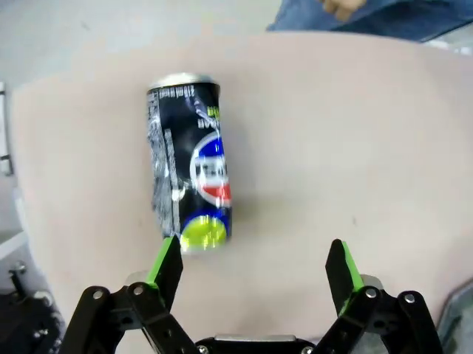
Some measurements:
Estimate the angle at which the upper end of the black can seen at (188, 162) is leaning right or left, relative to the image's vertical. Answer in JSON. {"direction": "left", "degrees": 6}
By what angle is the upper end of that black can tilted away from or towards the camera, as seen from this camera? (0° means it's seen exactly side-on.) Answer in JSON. {"direction": "towards", "degrees": 6}
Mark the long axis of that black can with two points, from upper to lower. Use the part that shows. (180, 73) and (200, 250)
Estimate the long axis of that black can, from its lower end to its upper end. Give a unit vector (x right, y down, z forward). [-0.09, -0.98, -0.16]
